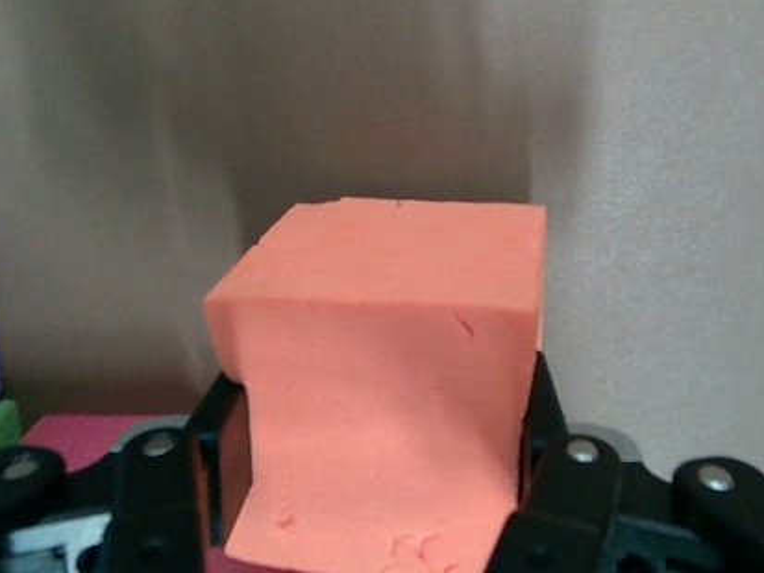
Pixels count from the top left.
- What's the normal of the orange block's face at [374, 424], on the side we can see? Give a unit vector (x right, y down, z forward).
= x=-0.20, y=0.41, z=-0.89
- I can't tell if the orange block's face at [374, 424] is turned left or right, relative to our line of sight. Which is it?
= left
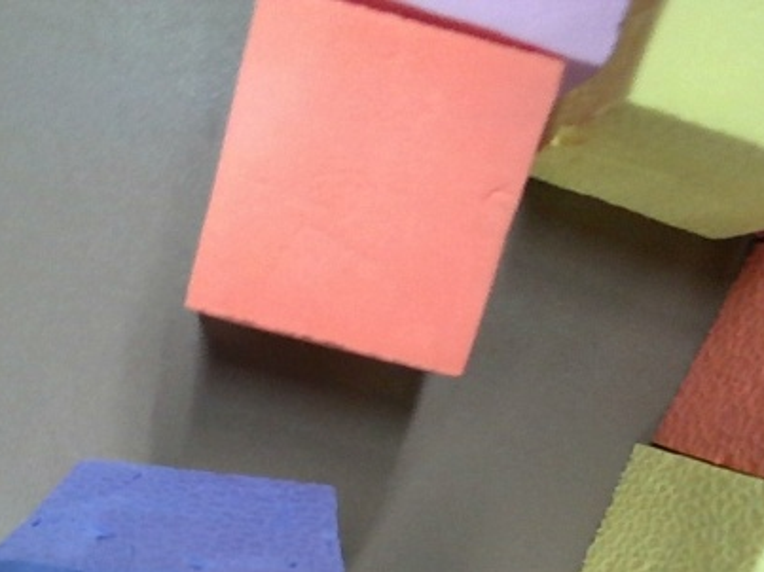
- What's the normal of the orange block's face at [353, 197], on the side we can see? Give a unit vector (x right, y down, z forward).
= x=0.19, y=-0.04, z=-0.98
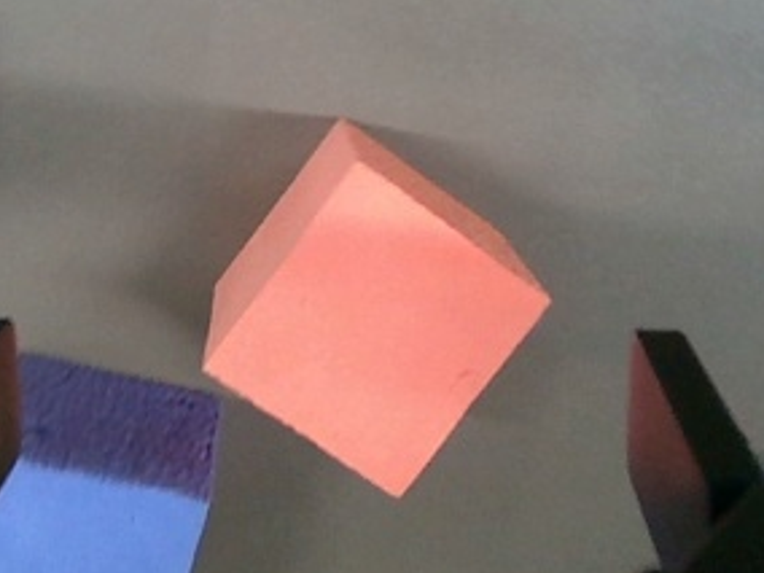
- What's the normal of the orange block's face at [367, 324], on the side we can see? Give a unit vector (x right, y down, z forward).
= x=0.08, y=0.34, z=-0.94
